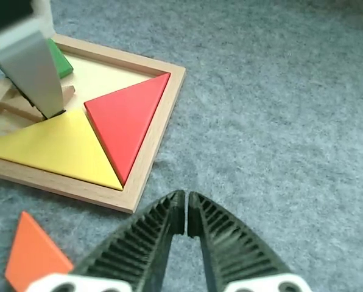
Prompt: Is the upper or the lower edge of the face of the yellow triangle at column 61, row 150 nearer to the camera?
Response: lower

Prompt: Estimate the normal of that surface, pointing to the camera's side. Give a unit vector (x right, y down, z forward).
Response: x=0.06, y=-0.48, z=-0.87

